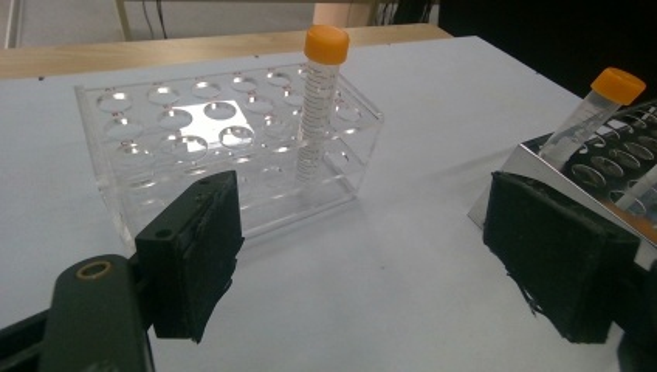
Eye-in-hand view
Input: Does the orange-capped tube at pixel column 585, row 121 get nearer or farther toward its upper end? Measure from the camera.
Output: nearer
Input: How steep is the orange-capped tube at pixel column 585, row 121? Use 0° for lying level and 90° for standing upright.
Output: 87°
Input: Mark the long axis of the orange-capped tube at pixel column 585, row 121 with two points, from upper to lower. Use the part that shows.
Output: column 630, row 74 and column 547, row 161
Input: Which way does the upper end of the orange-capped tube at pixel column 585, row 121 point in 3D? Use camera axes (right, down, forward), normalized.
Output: (0.22, -0.66, -0.72)
